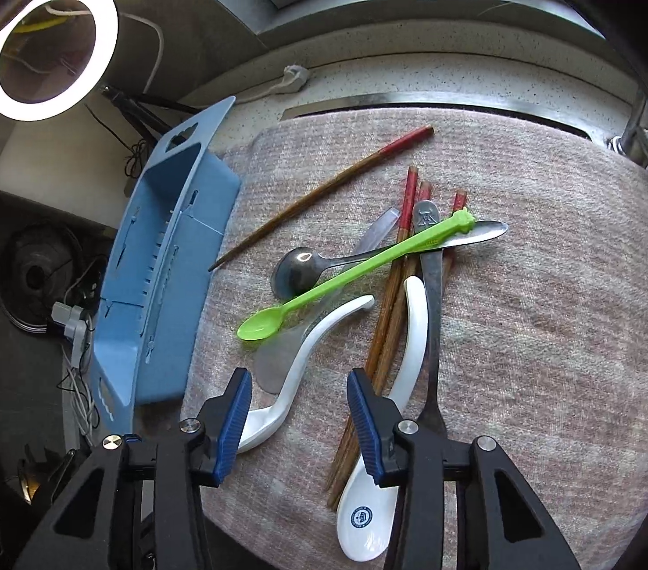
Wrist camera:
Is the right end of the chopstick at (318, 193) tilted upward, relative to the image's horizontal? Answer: Yes
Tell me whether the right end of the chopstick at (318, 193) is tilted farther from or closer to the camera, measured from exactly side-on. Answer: Closer to the camera
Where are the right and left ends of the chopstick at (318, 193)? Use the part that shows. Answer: (432, 127) and (209, 272)
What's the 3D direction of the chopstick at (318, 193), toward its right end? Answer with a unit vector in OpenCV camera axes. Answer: [0.83, -0.46, -0.30]
